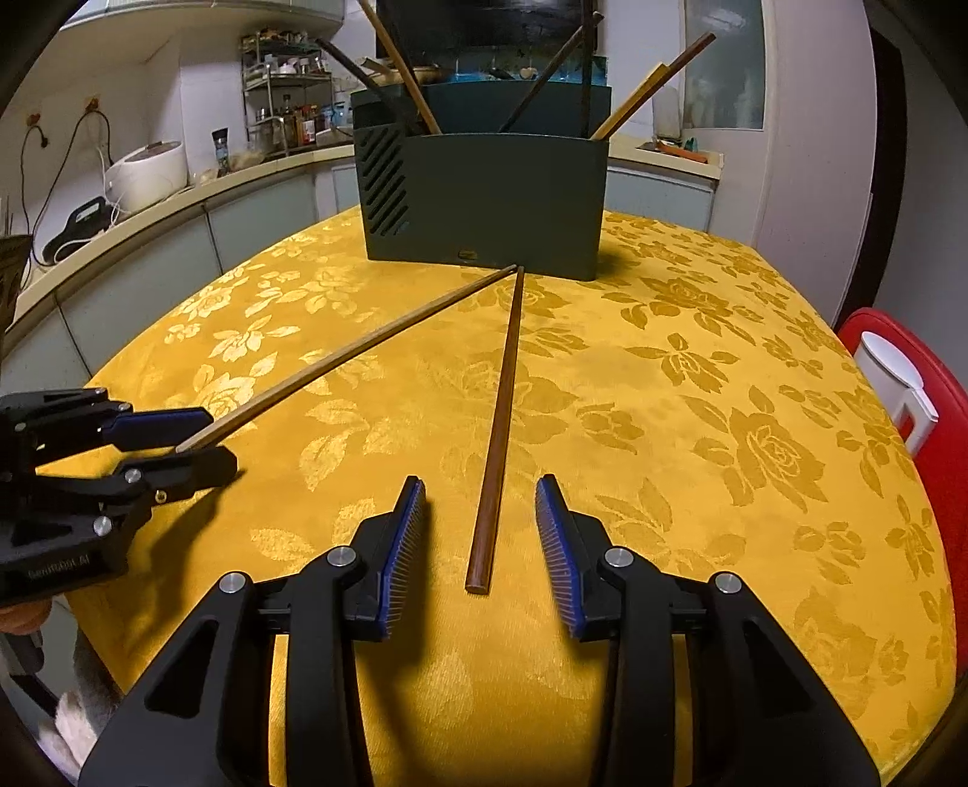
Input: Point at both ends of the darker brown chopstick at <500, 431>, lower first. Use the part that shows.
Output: <476, 594> and <521, 267>
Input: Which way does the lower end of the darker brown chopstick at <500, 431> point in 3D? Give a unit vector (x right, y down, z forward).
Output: (-0.13, 0.64, -0.76)
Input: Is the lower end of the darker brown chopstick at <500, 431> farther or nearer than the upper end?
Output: nearer
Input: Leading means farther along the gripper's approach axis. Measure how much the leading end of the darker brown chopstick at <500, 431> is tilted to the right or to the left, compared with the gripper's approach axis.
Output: to the right by 9°
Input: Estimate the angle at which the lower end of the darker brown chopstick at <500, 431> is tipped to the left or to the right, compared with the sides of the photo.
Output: to the left by 8°
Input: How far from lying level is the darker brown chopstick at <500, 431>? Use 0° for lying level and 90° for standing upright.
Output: 1°
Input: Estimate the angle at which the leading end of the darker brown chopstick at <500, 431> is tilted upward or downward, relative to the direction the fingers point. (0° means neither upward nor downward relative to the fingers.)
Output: upward by 26°
